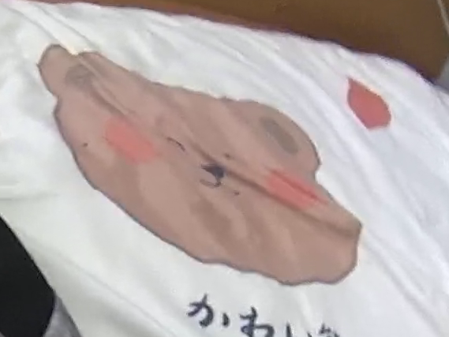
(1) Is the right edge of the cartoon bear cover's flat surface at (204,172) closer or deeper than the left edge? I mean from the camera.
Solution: Deeper.
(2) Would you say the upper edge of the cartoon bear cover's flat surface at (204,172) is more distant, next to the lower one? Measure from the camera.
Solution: Yes.
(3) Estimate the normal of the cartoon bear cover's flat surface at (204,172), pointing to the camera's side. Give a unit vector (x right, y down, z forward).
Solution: [0.38, -0.72, -0.58]
